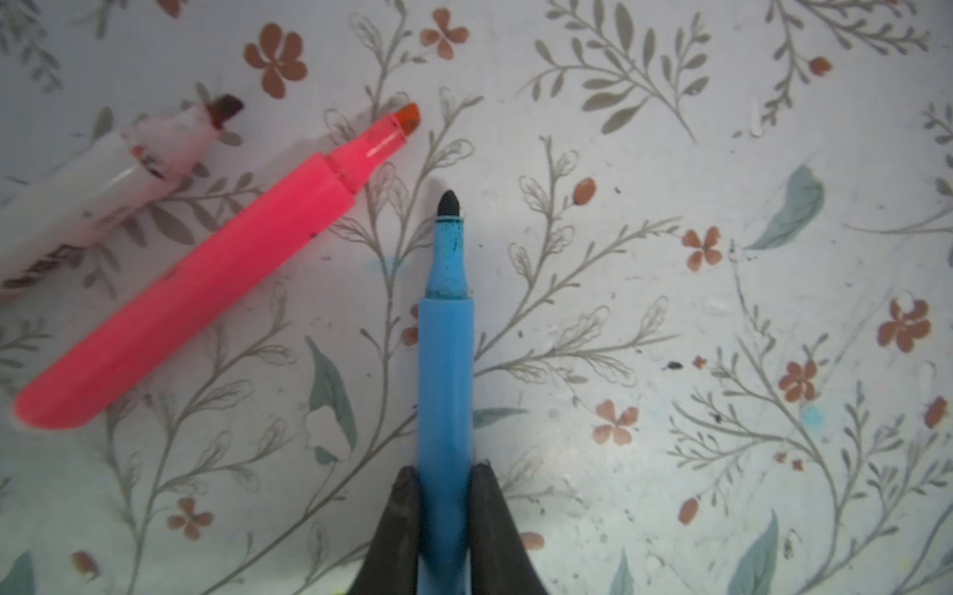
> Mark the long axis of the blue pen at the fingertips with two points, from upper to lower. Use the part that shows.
(447, 191) and (442, 594)
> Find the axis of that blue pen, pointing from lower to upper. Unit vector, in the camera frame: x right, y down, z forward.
[0.01, -1.00, 0.01]
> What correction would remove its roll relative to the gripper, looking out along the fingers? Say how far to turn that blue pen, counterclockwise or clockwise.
turn it counterclockwise by 1°
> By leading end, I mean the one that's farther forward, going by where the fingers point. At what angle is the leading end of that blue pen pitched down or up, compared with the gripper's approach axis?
up by 62°
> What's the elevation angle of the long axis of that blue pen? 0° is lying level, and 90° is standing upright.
5°
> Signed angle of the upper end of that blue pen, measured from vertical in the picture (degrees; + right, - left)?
1
